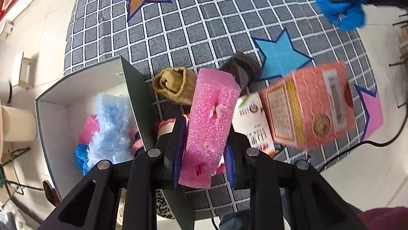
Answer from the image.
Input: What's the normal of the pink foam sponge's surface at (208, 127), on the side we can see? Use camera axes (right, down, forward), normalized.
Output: [-0.04, 0.37, -0.93]
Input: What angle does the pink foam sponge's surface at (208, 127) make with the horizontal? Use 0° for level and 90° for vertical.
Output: 23 degrees
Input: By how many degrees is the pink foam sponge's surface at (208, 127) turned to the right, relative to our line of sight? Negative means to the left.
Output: -1
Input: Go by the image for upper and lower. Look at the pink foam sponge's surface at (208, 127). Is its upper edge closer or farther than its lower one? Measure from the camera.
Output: closer
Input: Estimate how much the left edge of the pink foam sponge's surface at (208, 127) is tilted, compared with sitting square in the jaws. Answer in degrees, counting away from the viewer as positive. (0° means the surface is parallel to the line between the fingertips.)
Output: 3
